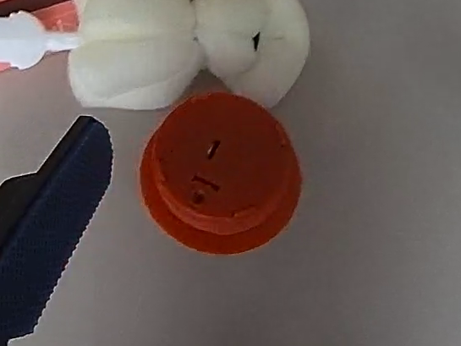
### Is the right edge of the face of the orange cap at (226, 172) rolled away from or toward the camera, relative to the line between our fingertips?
Away from the camera.

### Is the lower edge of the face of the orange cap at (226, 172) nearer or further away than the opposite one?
Nearer.

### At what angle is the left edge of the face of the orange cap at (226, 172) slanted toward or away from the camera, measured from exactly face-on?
Toward the camera by 5 degrees.

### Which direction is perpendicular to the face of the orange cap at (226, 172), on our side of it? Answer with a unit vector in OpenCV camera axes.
x=0.10, y=-0.24, z=-0.97

